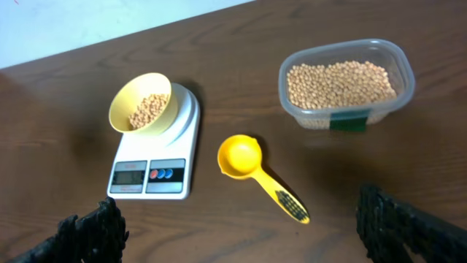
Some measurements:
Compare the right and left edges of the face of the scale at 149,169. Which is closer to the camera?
Right.
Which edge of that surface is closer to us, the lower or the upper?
Lower.
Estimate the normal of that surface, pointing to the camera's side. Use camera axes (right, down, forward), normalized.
(-0.29, -0.40, -0.87)
